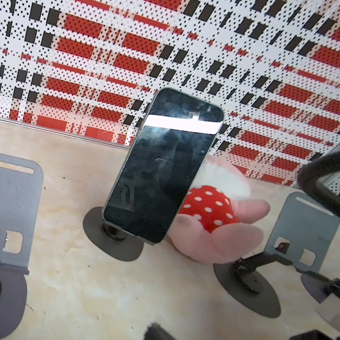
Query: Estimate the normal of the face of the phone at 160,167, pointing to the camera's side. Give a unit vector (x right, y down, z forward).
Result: x=0.33, y=0.03, z=-0.94
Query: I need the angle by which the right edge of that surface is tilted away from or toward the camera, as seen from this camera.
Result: 17° away from the camera.
